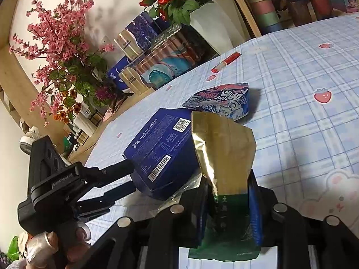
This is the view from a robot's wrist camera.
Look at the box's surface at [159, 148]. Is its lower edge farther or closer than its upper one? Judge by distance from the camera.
Closer.
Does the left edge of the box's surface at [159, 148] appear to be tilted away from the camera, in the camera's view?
Yes.
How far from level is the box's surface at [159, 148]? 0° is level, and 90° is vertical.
3°.
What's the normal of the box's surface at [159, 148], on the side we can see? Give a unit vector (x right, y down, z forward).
(-0.58, -0.62, -0.52)
